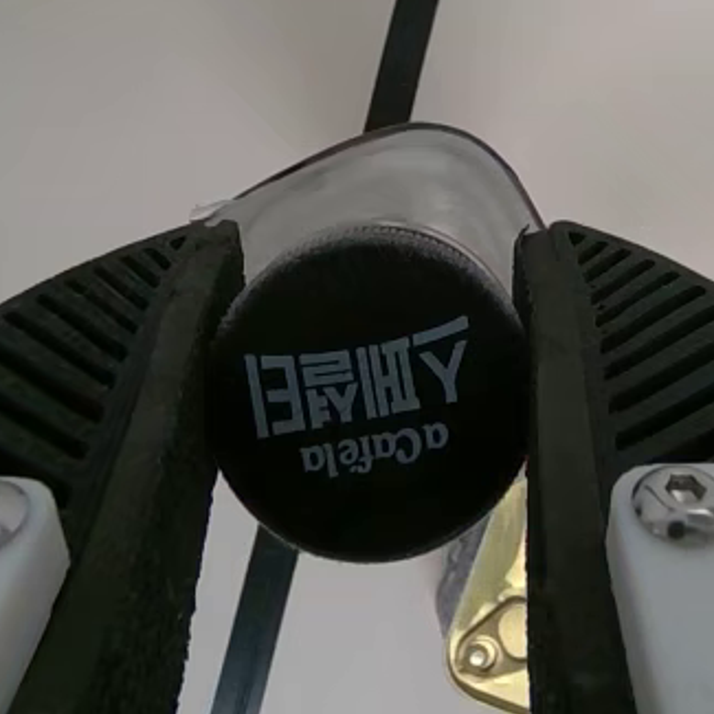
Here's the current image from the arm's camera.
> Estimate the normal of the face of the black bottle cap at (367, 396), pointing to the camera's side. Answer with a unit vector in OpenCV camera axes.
x=-0.06, y=0.29, z=-0.96
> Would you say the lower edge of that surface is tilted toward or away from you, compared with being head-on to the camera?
away
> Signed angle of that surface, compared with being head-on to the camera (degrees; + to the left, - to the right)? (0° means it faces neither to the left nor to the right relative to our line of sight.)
3
